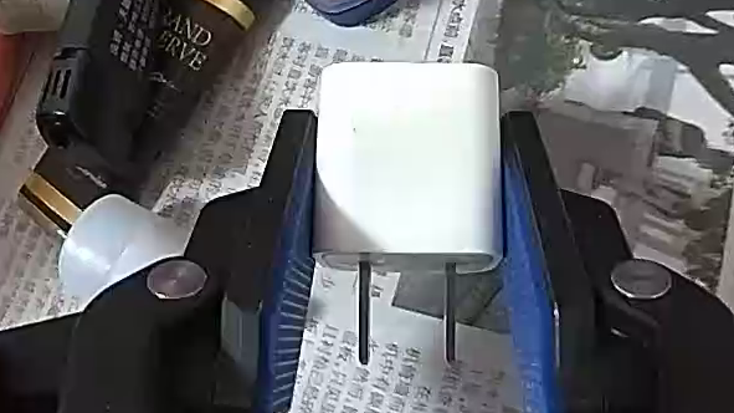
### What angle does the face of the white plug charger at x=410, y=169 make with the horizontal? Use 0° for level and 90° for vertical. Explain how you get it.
Normal (right, down, forward): [-0.14, -0.22, -0.97]
Up: [-0.15, -0.18, -0.97]
Result: 3 degrees

